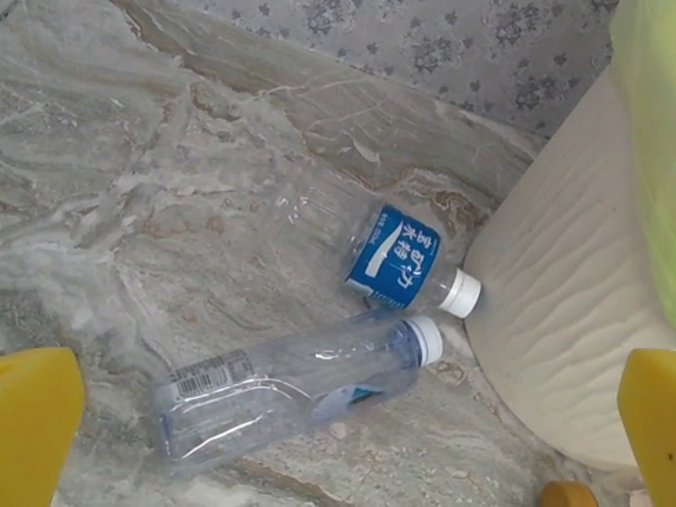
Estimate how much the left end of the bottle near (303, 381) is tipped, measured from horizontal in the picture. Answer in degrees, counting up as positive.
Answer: -21
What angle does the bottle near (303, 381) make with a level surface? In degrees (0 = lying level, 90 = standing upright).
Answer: 2°
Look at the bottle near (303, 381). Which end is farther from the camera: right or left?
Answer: right
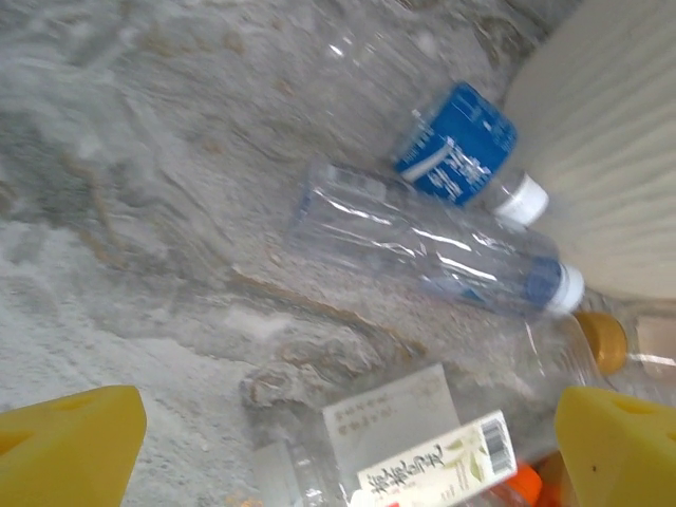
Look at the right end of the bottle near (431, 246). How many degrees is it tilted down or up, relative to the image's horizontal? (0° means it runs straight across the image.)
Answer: down by 18°
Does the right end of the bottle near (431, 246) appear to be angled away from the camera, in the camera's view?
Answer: yes
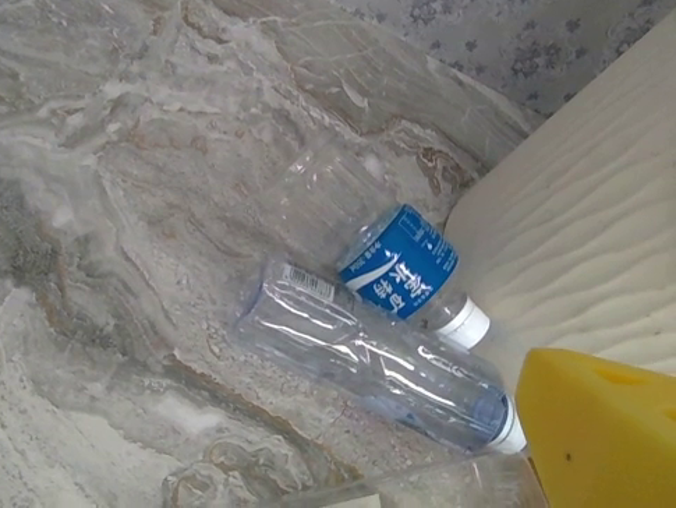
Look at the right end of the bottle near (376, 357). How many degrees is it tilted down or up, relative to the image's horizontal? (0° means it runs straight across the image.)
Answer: down by 29°
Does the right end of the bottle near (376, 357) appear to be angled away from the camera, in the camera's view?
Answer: yes
